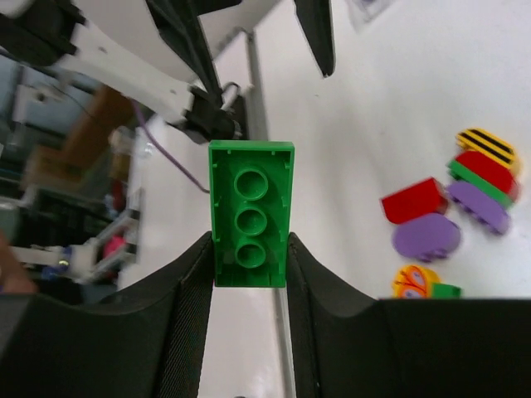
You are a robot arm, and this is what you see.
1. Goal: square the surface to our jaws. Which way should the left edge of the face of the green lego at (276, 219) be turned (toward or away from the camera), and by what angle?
turn it 3 degrees away from the camera
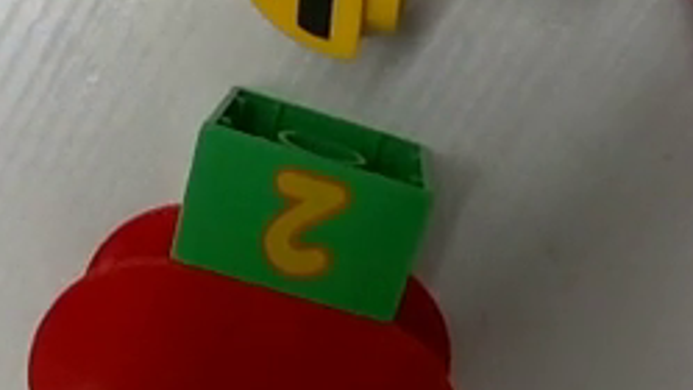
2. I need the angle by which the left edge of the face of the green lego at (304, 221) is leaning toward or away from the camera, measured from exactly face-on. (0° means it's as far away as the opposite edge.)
4 degrees away from the camera
